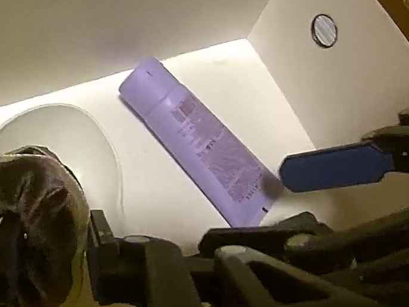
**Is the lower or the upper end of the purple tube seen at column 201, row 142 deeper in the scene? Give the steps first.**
Ends: upper column 133, row 70; lower column 266, row 216
Axis, lower to upper (right, down, forward): (-0.67, -0.72, -0.20)
Result: Lower.

